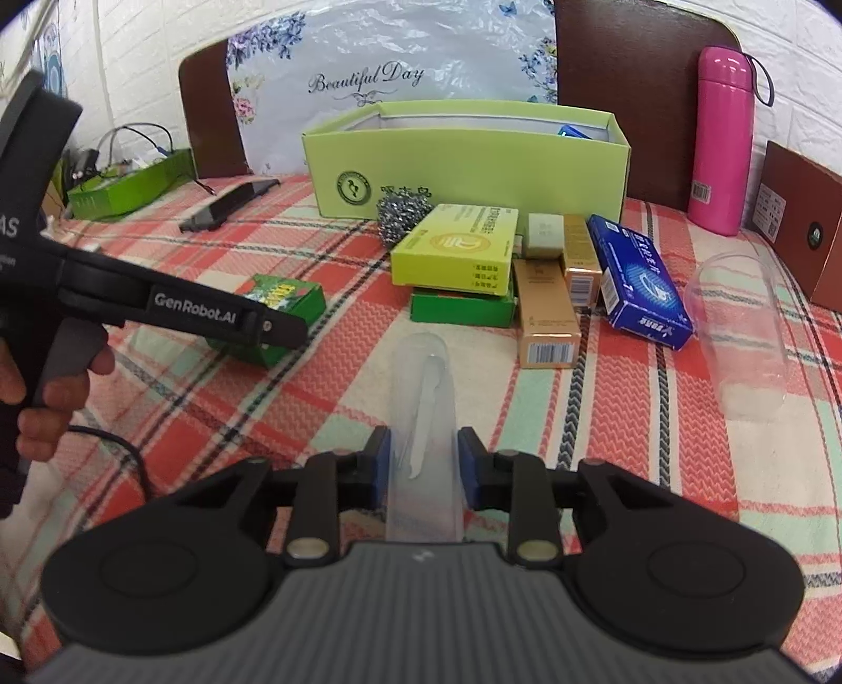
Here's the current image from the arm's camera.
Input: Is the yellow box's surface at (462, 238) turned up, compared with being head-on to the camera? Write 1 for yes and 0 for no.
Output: 1
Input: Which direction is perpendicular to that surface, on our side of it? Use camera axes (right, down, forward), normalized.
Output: [-0.03, -0.83, -0.56]
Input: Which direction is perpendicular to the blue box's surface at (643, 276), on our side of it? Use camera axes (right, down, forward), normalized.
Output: [0.20, -0.65, -0.73]
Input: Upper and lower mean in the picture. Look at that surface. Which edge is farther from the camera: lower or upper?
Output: the upper edge
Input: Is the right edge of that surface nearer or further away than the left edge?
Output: further away
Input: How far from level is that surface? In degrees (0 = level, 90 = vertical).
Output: 17°
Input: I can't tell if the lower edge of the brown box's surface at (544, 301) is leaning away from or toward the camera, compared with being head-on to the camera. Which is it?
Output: toward the camera
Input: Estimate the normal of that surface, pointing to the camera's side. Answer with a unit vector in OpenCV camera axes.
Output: [-0.10, -0.77, -0.64]
